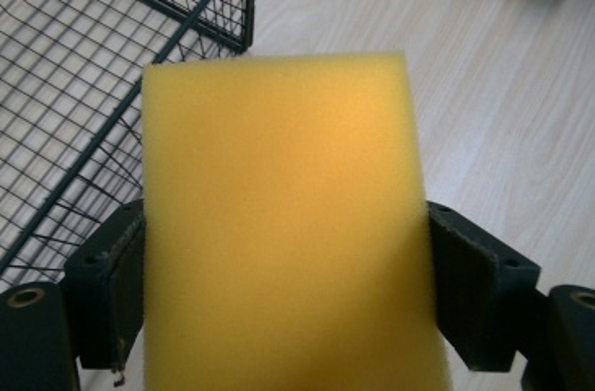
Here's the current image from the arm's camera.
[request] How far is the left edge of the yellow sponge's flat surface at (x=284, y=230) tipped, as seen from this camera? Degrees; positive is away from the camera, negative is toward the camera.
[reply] -5
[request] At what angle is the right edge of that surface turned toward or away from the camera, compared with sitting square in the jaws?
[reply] 1 deg toward the camera
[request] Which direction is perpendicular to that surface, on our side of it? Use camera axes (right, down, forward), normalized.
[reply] x=0.12, y=-0.12, z=-0.98
